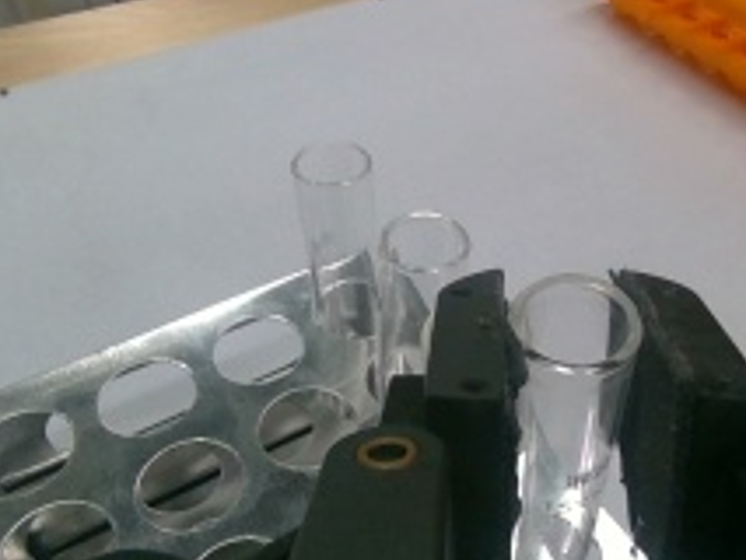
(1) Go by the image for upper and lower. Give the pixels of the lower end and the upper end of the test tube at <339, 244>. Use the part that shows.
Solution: <346, 340> and <332, 146>
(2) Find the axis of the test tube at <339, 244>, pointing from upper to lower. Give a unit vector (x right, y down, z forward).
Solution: (0.02, 0.69, 0.72)
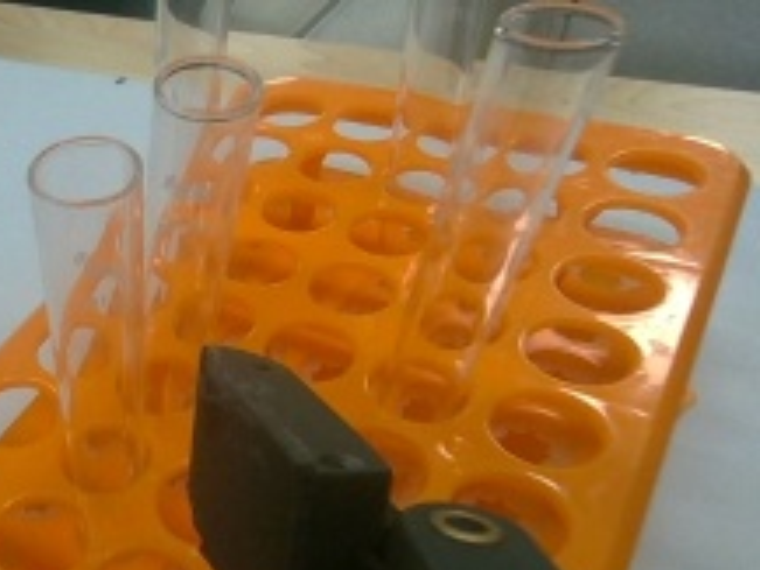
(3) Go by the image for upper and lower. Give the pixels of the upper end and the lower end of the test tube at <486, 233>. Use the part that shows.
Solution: <573, 6> and <415, 421>
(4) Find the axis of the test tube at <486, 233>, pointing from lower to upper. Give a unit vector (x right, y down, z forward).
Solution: (0.13, -0.69, -0.71)
